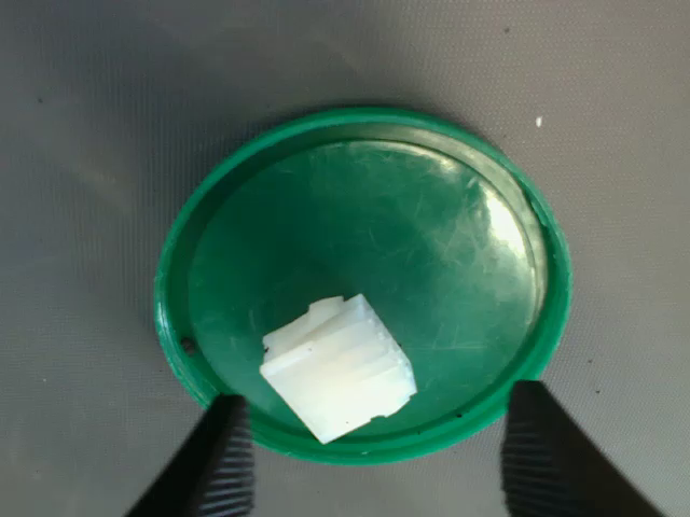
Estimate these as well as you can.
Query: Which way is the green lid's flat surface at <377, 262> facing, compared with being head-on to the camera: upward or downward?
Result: down
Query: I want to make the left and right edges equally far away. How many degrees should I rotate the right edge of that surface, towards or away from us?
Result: turn it towards us by 6°
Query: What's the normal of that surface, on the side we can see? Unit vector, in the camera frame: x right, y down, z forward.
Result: x=0.05, y=0.48, z=-0.88
